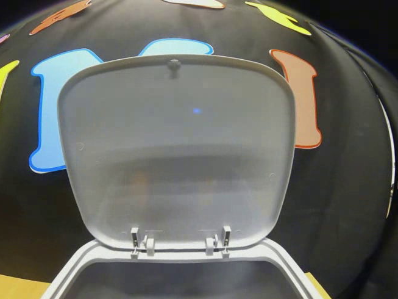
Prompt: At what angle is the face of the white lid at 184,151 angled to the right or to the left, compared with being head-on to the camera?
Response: To the right by 1 deg.

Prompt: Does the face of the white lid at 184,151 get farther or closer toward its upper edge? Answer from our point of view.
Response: Closer.

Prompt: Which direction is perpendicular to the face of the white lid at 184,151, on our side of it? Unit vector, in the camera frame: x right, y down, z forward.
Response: (0.09, 0.17, -0.98)

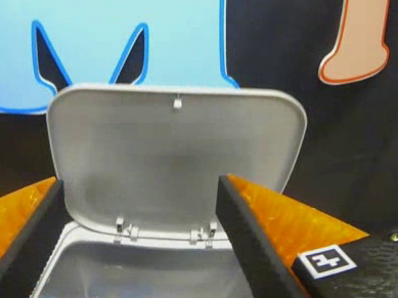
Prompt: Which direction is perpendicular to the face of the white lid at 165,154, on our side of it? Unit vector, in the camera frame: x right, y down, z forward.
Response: (0.01, 0.66, -0.75)

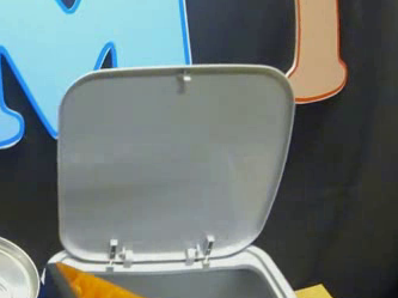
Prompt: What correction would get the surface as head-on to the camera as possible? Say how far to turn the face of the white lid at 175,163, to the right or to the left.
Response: Turn it to the left by 11 deg.

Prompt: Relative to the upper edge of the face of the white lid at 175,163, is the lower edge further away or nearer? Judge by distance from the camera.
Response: Further away.

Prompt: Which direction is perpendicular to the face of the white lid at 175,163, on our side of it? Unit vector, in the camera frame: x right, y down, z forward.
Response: (0.23, 0.43, -0.87)

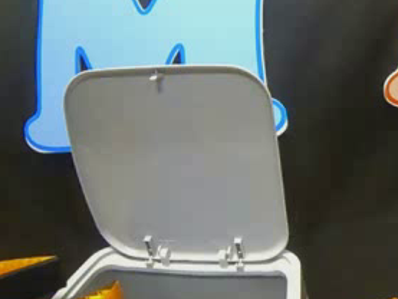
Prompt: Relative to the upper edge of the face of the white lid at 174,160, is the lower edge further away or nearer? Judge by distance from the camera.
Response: Further away.

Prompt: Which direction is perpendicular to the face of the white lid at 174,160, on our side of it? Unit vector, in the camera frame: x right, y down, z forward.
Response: (-0.27, 0.38, -0.89)

